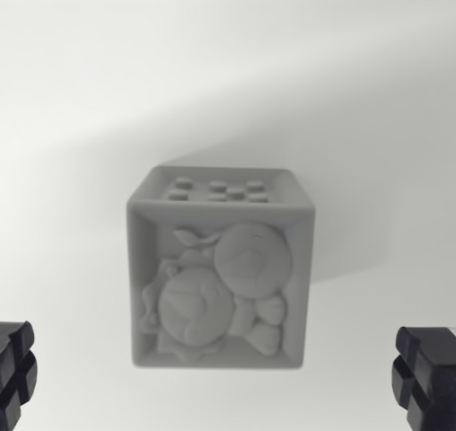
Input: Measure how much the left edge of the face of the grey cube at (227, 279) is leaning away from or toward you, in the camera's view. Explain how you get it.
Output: Normal (right, down, forward): x=-0.02, y=0.27, z=-0.96
Result: away by 1 degree
